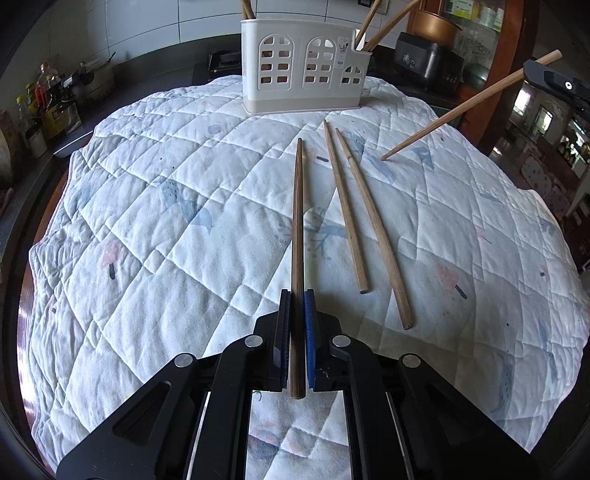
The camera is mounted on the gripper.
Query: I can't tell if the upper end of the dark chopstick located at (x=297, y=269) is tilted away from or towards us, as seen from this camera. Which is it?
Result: Away.
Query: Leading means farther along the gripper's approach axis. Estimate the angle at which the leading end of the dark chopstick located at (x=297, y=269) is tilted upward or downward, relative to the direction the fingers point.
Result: Up by 34 deg.
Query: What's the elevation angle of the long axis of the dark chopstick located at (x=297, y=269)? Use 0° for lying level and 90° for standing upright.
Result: 5 deg.
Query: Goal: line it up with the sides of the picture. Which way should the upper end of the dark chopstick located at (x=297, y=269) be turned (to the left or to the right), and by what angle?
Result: 0 deg.
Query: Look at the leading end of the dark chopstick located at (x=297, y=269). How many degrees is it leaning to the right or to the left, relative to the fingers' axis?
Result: Right by 1 deg.
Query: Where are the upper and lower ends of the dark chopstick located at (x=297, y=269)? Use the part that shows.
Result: (x=299, y=138) and (x=296, y=399)
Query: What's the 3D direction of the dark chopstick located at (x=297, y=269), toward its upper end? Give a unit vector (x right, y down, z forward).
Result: [0.02, -0.76, 0.65]
